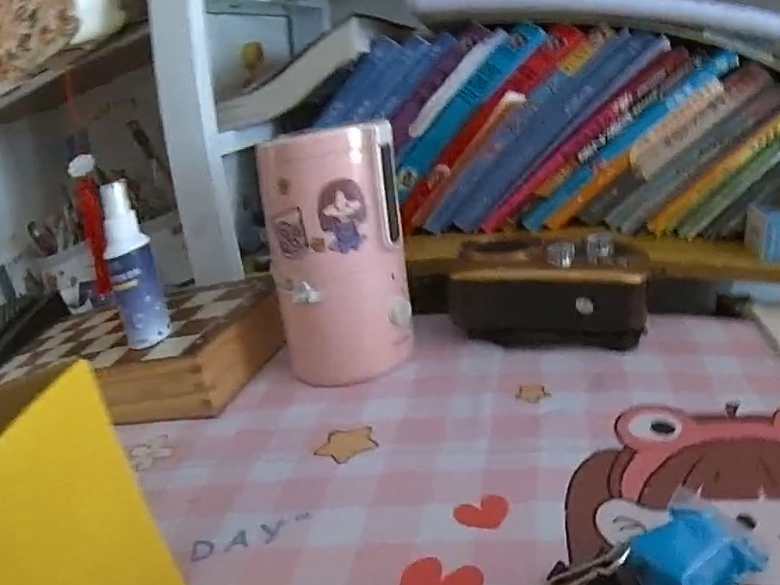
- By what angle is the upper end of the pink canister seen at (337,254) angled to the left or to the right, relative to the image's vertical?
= Left by 8°.
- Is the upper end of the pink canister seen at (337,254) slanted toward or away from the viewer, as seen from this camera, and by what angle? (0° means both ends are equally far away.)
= Toward by 14°.
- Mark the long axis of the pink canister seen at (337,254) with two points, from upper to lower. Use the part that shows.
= (322,127) and (357,383)
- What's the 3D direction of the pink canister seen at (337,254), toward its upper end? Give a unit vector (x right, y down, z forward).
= x=-0.13, y=-0.94, z=-0.30
